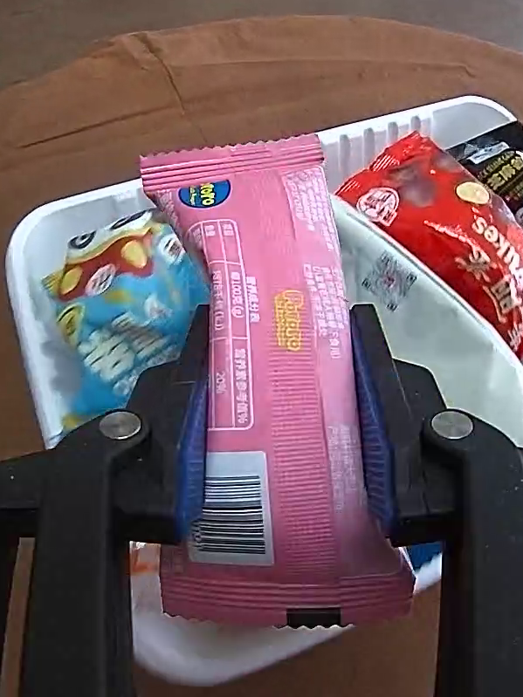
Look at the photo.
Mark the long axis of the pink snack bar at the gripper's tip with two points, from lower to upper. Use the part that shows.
column 299, row 631 and column 262, row 140
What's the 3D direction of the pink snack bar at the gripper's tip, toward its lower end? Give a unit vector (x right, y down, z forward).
x=0.05, y=0.93, z=-0.37
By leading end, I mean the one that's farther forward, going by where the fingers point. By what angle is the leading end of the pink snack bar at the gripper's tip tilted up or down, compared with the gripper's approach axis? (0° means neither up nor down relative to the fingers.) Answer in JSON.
{"direction": "up", "degrees": 36}
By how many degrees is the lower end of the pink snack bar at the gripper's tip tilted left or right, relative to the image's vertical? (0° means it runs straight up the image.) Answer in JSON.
{"direction": "right", "degrees": 4}
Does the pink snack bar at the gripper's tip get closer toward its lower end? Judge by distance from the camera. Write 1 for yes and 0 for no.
1
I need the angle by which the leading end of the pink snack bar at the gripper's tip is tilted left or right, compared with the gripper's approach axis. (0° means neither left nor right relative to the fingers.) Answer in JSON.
{"direction": "left", "degrees": 5}
